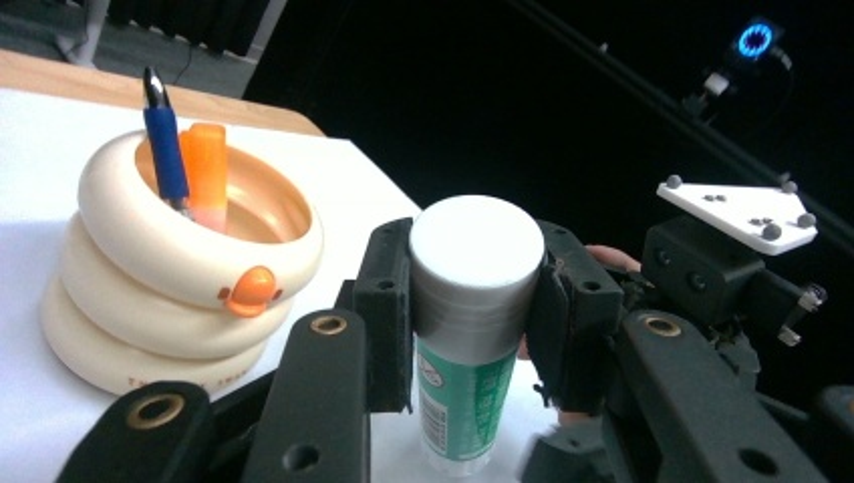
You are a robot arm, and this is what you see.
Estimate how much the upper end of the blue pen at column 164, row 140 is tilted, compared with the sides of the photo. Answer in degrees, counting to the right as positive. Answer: -10
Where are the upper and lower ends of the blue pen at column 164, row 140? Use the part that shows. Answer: column 151, row 67 and column 176, row 209
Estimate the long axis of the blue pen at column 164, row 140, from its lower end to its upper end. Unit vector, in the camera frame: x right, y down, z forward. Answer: [-0.02, -0.96, -0.29]
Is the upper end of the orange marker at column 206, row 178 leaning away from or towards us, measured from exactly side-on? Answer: towards us
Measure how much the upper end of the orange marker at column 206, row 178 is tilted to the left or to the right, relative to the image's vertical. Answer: to the left by 2 degrees
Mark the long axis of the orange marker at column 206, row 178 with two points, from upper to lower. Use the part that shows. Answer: column 205, row 123 and column 208, row 232
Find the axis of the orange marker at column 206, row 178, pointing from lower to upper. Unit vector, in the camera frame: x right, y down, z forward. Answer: [0.14, -0.93, -0.33]
